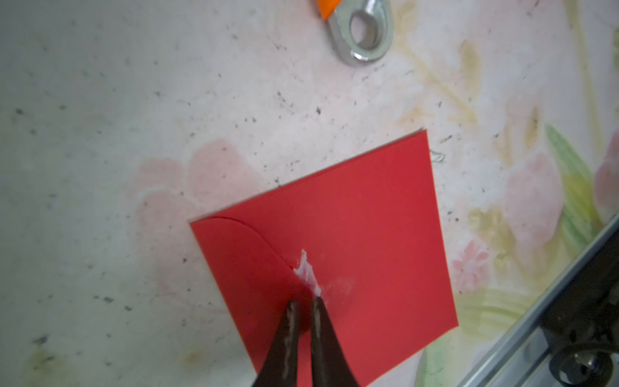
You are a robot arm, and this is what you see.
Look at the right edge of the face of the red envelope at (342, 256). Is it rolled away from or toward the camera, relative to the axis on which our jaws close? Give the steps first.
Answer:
Normal (right, down, forward): x=0.30, y=0.16, z=-0.94
Line between the fingertips: x=1.00, y=0.00, z=0.02
Result: Away
